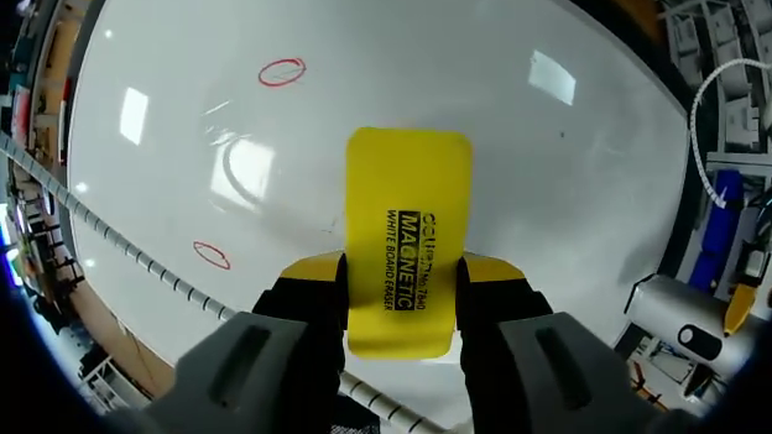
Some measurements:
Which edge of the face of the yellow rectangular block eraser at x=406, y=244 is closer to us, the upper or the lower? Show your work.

Normal (right, down, forward): [-0.02, 0.19, -0.98]
Result: The upper edge.

